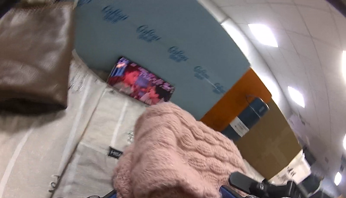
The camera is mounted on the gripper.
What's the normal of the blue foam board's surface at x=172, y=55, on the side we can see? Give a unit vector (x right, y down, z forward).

x=0.34, y=0.48, z=-0.81

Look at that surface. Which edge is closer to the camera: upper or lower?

the upper edge

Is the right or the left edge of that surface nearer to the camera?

the left edge

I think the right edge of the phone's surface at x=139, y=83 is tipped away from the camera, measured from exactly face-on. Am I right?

yes

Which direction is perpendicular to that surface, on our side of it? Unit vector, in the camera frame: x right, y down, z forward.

x=0.58, y=0.09, z=-0.81

